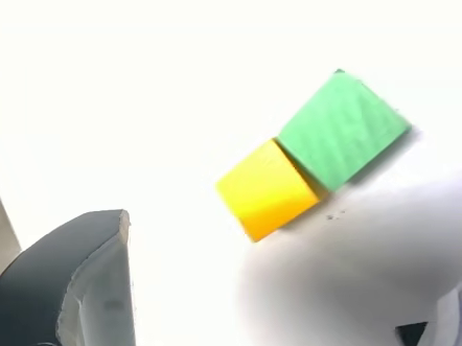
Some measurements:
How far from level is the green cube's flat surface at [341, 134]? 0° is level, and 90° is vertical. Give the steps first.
Normal (right, down, forward): (-0.35, 0.13, -0.93)
Up: (-0.35, 0.11, -0.93)
Result: 1°

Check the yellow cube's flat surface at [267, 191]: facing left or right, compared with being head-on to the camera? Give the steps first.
Normal (right, down, forward): (-0.36, 0.12, -0.93)
Result: left

